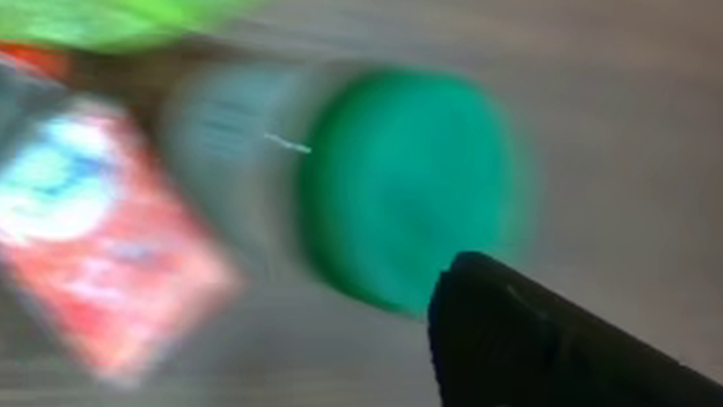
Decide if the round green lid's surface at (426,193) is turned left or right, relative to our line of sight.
right
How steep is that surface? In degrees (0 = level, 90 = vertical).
1 deg
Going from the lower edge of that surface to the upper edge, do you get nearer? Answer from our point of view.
yes
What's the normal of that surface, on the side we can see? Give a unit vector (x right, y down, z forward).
[0.66, 0.16, -0.73]
